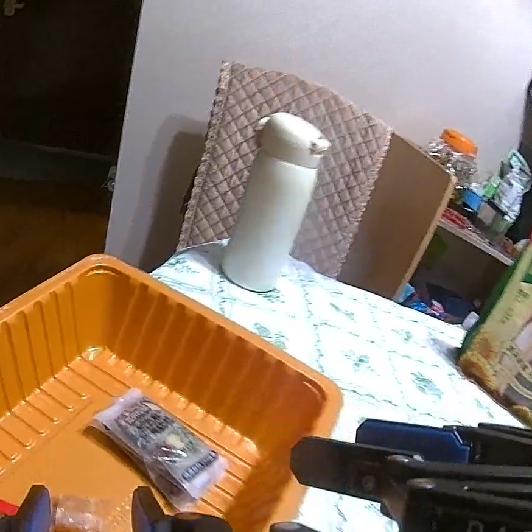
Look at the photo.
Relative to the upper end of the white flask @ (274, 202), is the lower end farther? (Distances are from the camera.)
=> Yes.
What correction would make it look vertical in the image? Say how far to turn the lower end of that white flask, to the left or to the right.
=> Turn it right by 16 degrees.
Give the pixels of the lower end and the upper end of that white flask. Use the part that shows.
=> (248, 289) and (296, 116)
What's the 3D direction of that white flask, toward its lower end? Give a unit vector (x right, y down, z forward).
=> (-0.30, 0.86, 0.42)
